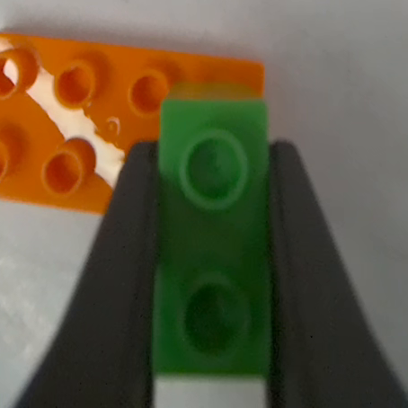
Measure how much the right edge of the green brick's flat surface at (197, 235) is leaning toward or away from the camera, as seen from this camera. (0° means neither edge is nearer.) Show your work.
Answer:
Normal (right, down, forward): x=-0.11, y=0.16, z=-0.98
Result: toward the camera by 7 deg
